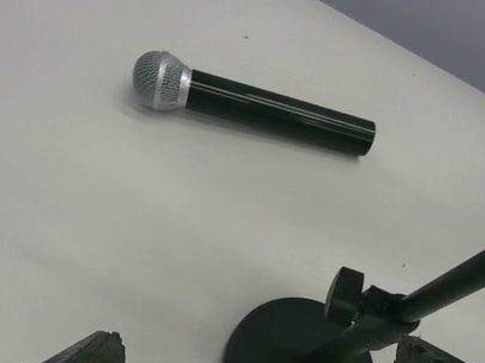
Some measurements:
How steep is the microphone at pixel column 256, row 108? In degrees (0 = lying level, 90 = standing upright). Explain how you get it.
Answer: Ends: left column 133, row 71; right column 372, row 143
Axis, right to left (right, down, forward): (-0.96, -0.23, -0.17)
Up: (0.21, -0.64, -0.74)
Result: 4 deg
